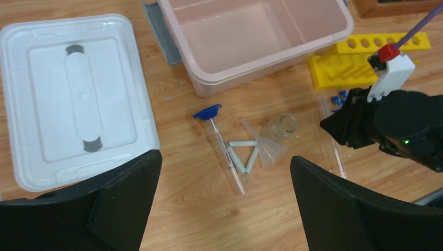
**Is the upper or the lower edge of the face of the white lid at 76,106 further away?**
Upper.

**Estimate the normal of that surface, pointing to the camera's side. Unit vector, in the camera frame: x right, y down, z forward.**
[0.18, -0.22, -0.96]

